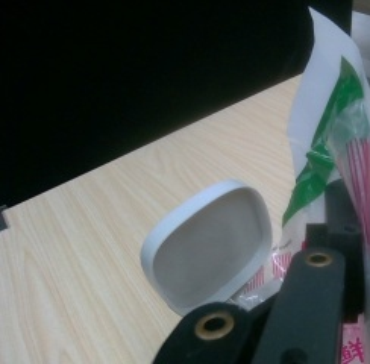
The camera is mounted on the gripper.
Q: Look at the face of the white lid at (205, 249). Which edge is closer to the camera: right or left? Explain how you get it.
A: Normal (right, down, forward): x=0.57, y=0.43, z=-0.70
Result: Left.
